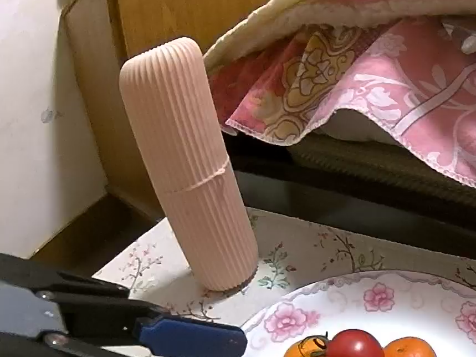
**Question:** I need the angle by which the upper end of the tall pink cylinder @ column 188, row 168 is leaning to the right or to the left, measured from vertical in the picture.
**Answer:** 17 degrees left

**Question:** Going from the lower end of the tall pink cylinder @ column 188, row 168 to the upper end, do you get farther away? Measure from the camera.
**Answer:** no

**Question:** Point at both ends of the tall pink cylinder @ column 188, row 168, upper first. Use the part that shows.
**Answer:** column 157, row 46 and column 233, row 287

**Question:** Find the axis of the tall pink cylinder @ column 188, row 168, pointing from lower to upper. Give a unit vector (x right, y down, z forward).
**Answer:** x=-0.28, y=-0.88, z=-0.38

